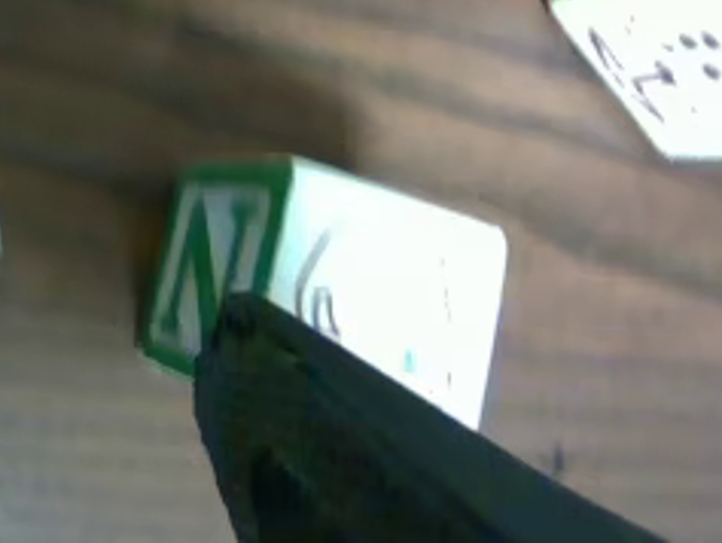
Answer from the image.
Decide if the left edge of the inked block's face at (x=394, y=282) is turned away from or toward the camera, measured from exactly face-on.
toward the camera
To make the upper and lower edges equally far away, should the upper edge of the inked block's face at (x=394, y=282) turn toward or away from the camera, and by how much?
turn it away from the camera by 4 degrees
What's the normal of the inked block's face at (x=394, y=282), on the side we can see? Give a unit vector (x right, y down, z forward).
[0.59, 0.05, -0.81]
